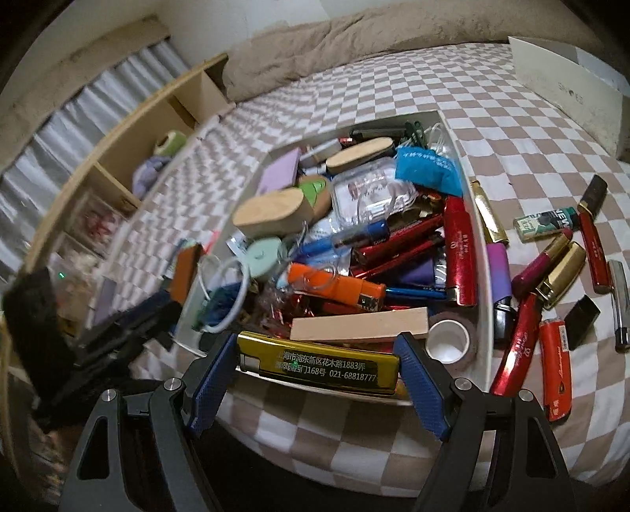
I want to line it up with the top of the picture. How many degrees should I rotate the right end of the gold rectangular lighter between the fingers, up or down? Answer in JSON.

{"turn": "up", "degrees": 11}

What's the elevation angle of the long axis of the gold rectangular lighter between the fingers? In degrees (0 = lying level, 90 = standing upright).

23°

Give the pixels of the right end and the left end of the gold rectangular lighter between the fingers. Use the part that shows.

(x=398, y=379) and (x=235, y=346)

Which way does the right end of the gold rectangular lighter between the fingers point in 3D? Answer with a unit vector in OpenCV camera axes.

(0.98, 0.14, -0.17)

